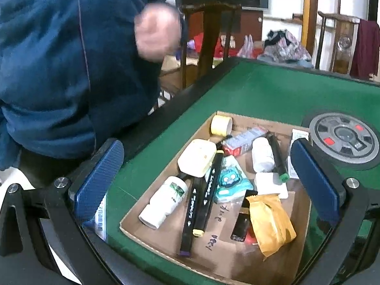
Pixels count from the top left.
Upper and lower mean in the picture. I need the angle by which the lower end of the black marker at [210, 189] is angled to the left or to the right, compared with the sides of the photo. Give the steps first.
Ends: lower [196, 236]; upper [223, 140]
Result: To the left by 15°
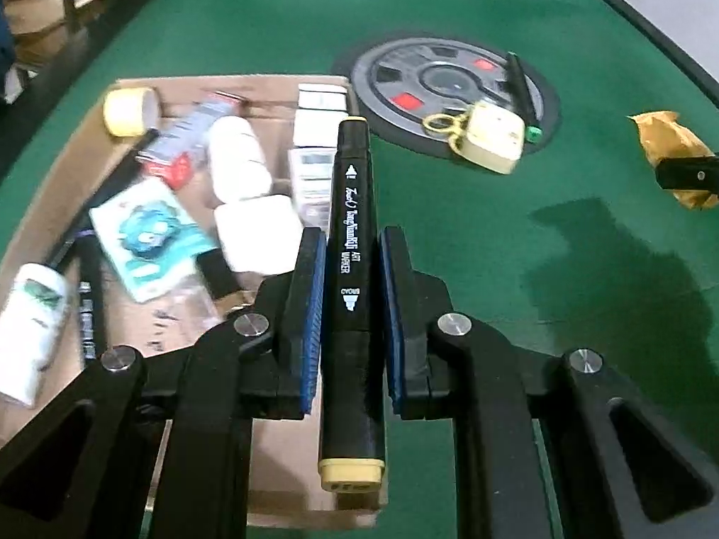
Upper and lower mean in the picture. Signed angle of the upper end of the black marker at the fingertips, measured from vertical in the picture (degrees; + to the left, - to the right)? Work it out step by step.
Ends: upper [352, 117]; lower [351, 491]
Result: 0
